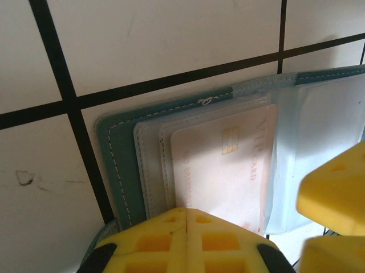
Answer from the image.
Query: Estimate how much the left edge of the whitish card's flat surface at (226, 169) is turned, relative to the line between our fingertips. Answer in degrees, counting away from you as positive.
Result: -30
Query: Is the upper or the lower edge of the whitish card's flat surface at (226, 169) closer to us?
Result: upper
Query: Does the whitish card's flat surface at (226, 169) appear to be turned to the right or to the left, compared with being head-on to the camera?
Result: right
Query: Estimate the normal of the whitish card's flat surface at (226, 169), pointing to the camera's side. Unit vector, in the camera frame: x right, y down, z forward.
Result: (0.50, 0.30, -0.82)
